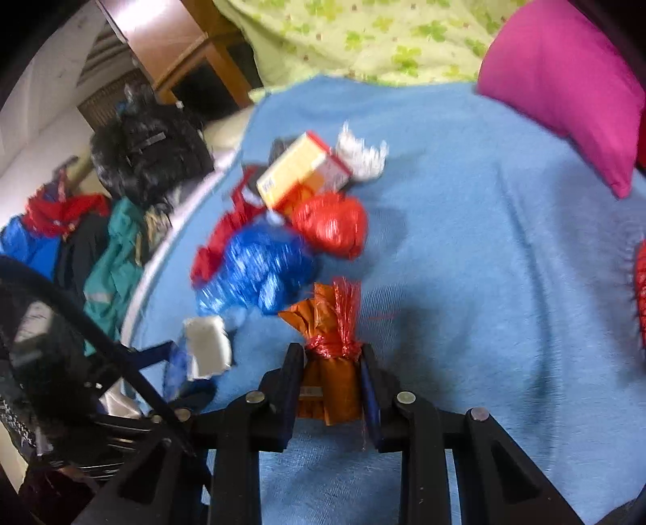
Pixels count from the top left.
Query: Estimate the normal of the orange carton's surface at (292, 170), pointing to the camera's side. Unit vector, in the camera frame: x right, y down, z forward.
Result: (-0.51, -0.15, -0.85)
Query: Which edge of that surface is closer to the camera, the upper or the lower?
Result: The lower edge.
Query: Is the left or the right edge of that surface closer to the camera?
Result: The right edge.
